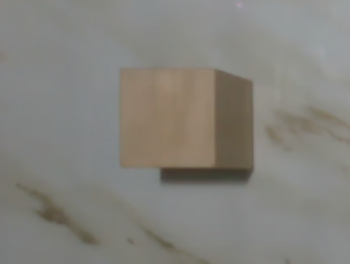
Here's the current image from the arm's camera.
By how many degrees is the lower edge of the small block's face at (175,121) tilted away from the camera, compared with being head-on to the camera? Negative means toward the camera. -6
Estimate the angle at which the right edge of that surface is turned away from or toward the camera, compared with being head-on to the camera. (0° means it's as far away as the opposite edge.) Toward by 28 degrees
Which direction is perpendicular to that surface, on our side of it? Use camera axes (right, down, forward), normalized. x=-0.46, y=-0.08, z=-0.88
